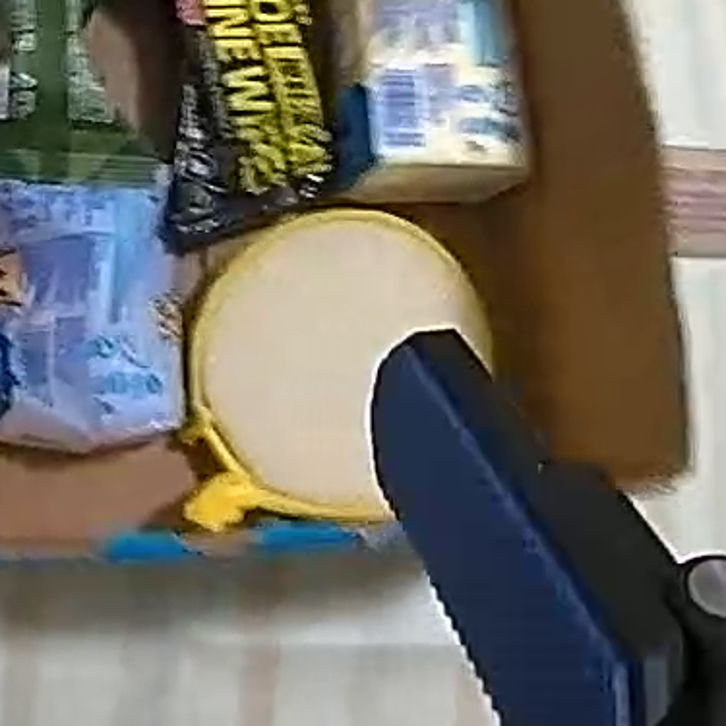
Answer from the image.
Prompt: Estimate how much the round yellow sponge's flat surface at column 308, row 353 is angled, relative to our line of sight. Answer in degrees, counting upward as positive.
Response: 9

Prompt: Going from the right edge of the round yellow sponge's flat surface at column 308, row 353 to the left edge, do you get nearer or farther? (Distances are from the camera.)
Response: nearer

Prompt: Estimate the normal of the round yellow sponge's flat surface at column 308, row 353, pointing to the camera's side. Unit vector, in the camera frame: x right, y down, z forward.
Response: (0.28, -0.14, -0.95)

